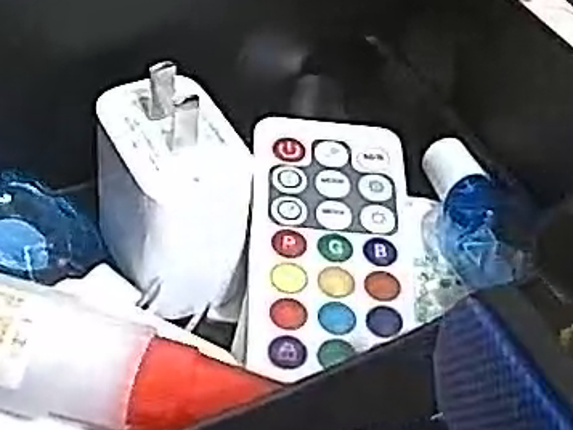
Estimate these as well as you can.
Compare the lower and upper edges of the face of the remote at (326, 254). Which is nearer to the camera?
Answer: Lower.
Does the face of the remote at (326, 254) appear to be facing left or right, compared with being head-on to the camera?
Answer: Right.
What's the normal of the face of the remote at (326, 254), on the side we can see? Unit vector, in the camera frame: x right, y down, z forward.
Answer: [0.19, -0.62, -0.76]
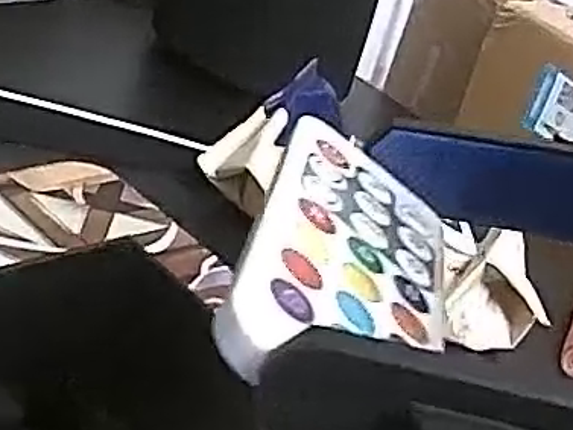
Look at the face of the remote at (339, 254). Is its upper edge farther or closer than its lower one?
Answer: Farther.
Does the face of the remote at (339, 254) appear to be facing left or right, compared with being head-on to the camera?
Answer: Right.
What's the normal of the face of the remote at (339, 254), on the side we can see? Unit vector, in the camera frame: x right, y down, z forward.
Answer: [0.57, -0.71, -0.42]
